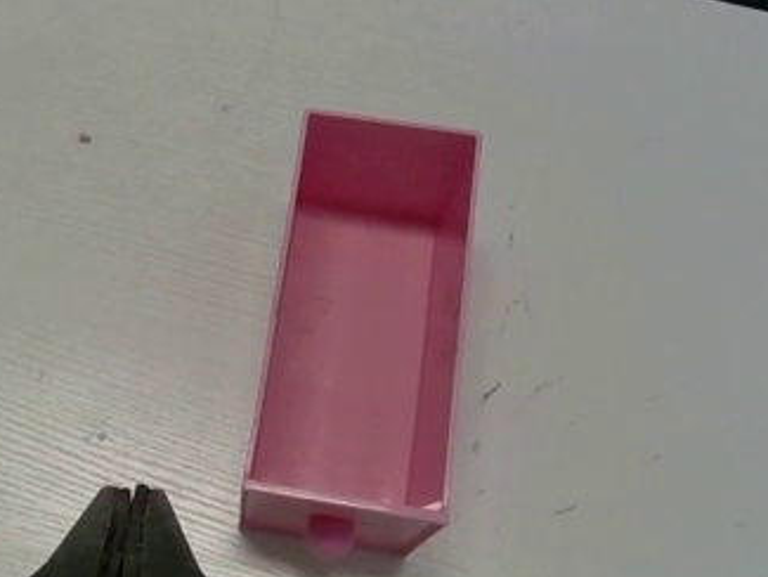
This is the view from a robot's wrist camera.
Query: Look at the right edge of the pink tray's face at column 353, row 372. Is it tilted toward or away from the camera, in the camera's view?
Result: Away.
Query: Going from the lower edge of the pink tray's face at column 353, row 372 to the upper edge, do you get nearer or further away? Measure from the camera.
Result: Further away.
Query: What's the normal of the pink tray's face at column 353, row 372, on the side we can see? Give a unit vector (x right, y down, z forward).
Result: (0.16, -0.42, -0.89)
